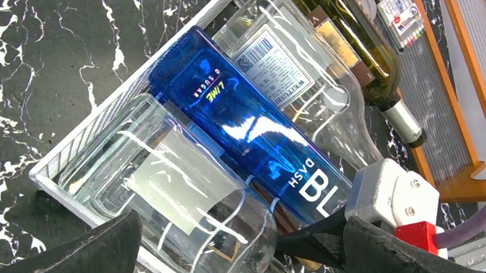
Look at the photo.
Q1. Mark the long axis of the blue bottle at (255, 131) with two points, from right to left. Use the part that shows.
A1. (337, 212) and (169, 48)

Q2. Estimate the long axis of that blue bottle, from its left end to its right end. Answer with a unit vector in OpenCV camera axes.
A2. x=0.70, y=0.67, z=0.23

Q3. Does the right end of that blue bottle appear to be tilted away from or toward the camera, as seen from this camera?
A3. Away from the camera

